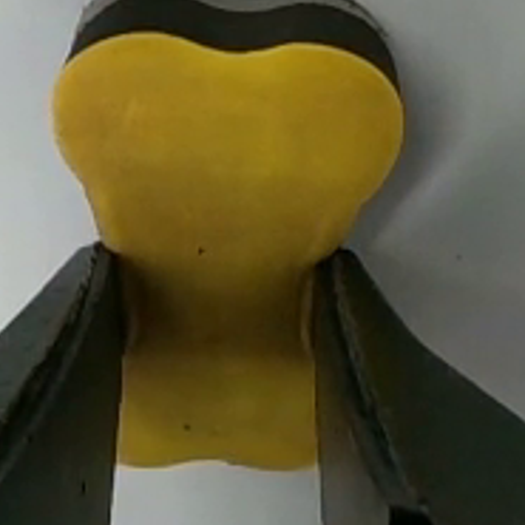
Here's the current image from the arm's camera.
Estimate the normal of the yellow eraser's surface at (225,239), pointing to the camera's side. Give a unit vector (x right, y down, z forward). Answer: [-0.04, 0.51, -0.86]
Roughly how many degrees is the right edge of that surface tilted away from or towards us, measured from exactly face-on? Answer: Towards by 5°
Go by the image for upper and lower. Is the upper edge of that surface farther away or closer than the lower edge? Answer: Closer
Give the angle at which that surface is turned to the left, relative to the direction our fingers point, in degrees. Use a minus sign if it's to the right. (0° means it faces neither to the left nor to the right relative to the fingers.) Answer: 2
